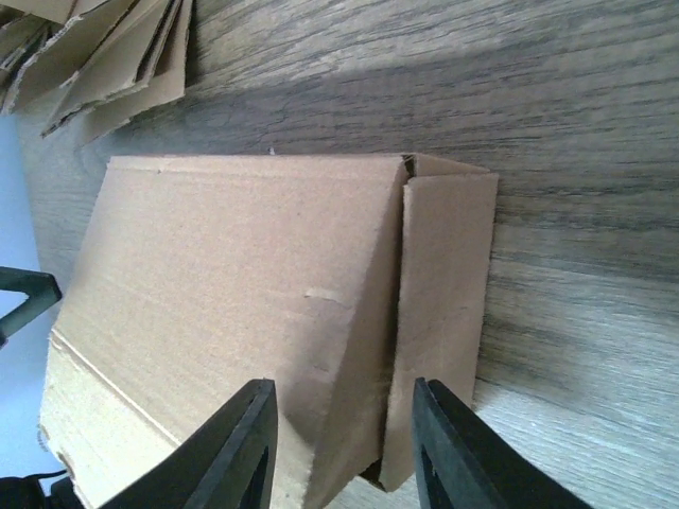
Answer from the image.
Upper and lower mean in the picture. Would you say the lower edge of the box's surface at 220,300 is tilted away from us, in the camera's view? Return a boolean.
false
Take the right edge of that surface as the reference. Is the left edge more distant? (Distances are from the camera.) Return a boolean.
true
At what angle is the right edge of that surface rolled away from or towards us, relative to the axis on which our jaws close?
38° towards
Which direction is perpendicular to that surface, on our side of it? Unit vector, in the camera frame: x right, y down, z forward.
[-0.62, -0.21, -0.75]
